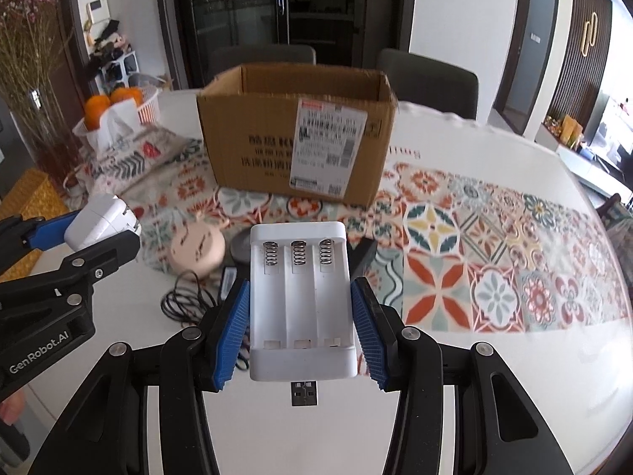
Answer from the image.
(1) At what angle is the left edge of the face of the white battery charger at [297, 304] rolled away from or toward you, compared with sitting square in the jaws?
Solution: 0°
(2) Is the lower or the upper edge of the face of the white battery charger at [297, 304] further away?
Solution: Upper
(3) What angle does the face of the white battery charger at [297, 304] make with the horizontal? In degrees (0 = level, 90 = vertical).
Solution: 10°
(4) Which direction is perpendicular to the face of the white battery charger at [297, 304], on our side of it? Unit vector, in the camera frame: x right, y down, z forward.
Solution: (0.05, -0.46, -0.89)
